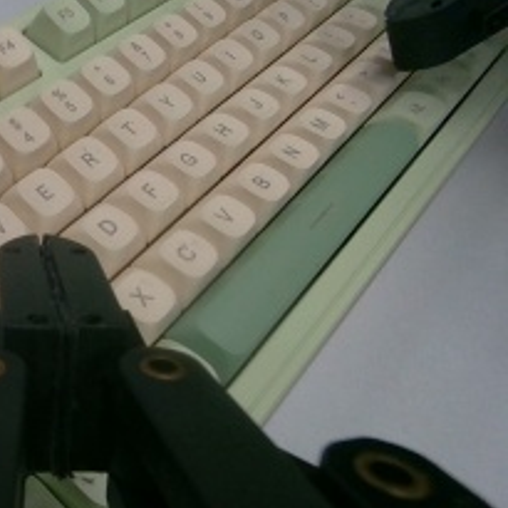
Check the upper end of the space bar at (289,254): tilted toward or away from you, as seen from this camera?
Away.

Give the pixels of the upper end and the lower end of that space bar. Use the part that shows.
(405,121) and (190,366)

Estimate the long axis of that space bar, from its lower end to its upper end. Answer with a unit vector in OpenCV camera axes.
(0.46, -0.56, 0.69)

